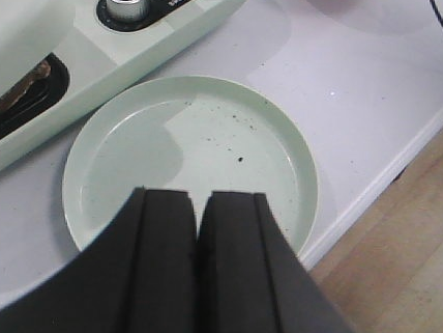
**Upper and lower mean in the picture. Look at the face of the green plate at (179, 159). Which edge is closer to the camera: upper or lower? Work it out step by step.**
Normal (right, down, forward): (0.08, -0.48, -0.87)
Result: Lower

